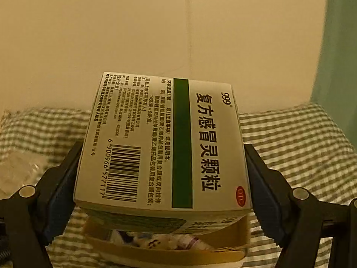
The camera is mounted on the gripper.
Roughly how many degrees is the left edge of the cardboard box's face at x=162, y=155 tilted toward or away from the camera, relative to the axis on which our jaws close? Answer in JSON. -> {"direction": "toward", "degrees": 3}
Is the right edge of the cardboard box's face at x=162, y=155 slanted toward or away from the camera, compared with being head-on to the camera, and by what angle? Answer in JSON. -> {"direction": "away", "degrees": 3}
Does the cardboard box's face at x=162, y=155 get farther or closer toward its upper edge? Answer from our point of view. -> Farther
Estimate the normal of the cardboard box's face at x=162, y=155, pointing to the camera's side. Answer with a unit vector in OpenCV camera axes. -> (0.10, -0.50, -0.86)
